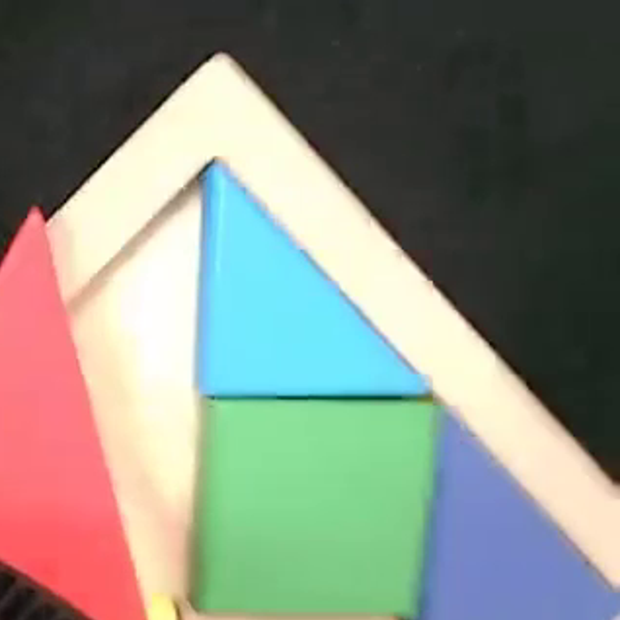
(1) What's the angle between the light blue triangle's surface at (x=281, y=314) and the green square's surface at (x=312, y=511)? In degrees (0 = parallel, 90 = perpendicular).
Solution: 2°.
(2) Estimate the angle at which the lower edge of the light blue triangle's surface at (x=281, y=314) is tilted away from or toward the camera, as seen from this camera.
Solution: 4° away from the camera.
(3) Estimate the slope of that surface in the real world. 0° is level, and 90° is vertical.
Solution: 3°.
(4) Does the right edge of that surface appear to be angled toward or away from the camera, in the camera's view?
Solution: Away from the camera.
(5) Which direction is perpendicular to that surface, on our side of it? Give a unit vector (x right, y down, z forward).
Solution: x=0.39, y=0.06, z=-0.92
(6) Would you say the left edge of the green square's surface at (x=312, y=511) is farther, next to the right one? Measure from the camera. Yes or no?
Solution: No.
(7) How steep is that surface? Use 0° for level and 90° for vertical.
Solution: 1°.
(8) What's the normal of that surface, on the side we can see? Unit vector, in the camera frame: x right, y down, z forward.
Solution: x=0.36, y=0.07, z=-0.93
